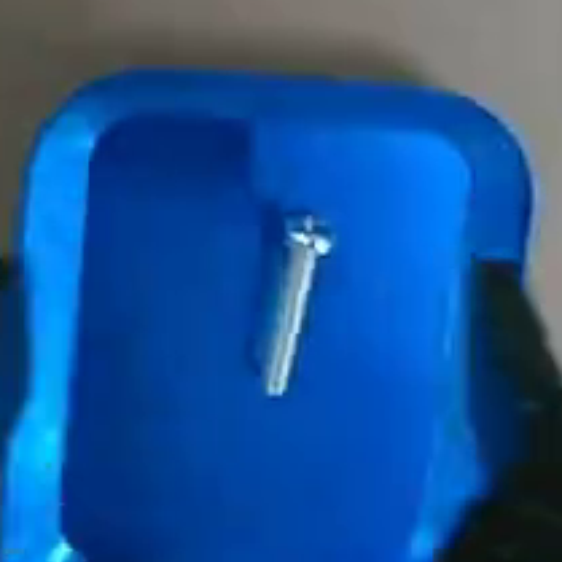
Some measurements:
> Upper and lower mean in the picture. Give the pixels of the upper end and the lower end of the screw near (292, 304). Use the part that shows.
(312, 216) and (271, 396)
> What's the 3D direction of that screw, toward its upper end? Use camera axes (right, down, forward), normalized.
(0.20, -0.89, -0.41)
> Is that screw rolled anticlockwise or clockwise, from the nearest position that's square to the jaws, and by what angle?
12 degrees clockwise
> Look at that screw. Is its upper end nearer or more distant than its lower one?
Nearer
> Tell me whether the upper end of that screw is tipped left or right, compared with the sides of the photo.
Right
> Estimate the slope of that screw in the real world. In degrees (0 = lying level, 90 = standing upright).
1 degree
